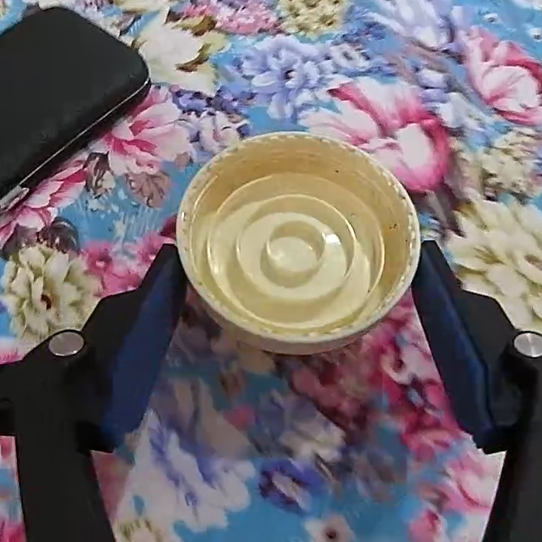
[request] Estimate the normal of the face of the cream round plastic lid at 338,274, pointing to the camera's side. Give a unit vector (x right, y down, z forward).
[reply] [0.01, -0.31, -0.95]
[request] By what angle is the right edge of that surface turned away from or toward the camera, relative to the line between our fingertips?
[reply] away by 2°
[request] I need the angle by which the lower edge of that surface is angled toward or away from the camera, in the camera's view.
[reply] toward by 18°
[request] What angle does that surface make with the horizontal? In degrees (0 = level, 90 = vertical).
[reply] 6°
